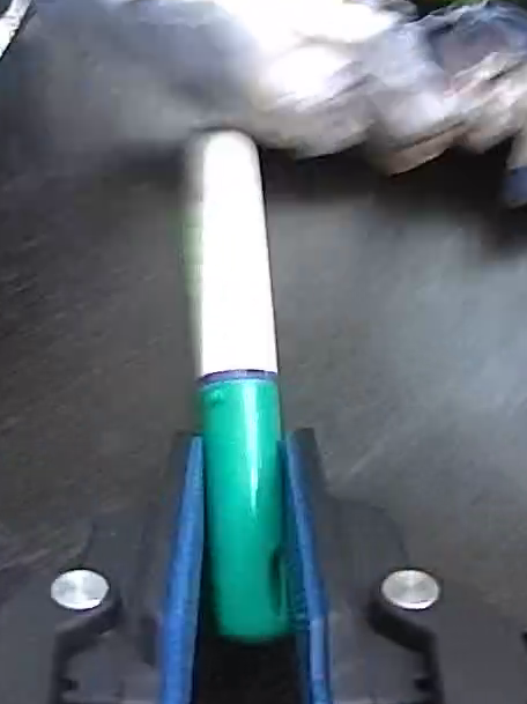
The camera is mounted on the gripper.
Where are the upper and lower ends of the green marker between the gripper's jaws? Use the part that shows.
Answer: <226, 131> and <249, 640>
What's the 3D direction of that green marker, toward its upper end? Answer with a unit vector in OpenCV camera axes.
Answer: x=-0.06, y=-0.95, z=0.31
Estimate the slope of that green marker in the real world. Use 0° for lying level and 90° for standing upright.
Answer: 1 degree.
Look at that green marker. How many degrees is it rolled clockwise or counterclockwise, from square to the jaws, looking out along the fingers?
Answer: Counterclockwise by 4 degrees.
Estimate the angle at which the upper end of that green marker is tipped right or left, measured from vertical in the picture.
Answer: Left by 3 degrees.
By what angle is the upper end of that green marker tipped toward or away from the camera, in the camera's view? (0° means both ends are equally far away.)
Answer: Away from the camera by 17 degrees.
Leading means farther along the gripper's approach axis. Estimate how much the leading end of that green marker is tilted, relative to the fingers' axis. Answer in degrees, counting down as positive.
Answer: -52
